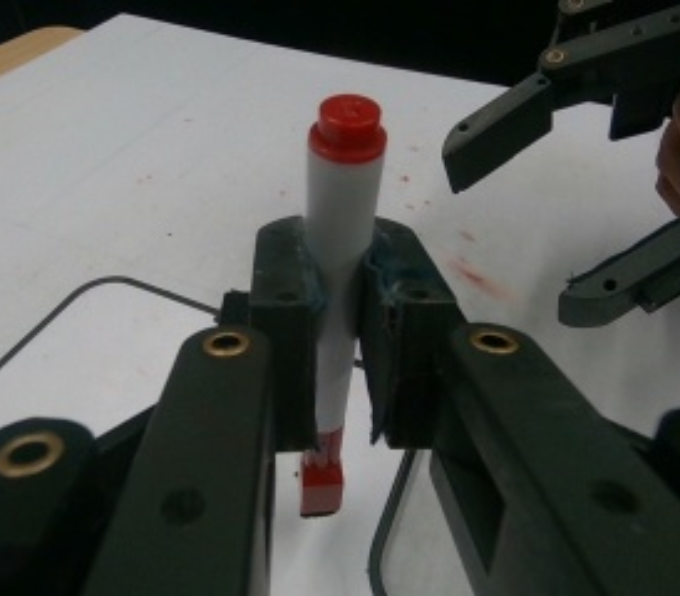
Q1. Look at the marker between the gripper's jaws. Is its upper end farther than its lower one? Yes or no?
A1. no

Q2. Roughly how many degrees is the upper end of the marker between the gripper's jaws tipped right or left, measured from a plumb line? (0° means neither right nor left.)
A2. 1° left

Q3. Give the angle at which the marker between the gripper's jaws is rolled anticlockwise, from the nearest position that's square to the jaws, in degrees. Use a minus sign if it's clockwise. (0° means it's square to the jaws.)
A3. -1

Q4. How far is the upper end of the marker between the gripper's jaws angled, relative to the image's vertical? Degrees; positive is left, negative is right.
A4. -4

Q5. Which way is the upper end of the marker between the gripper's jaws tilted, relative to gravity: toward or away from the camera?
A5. away

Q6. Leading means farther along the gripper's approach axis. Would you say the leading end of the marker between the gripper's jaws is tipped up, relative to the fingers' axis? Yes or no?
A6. no

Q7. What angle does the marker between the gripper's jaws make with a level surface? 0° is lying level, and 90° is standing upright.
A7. 77°

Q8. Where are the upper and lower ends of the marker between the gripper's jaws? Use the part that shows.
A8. column 349, row 95 and column 323, row 517

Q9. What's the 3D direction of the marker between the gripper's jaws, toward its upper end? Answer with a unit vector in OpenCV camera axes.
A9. (0.05, -0.84, -0.53)

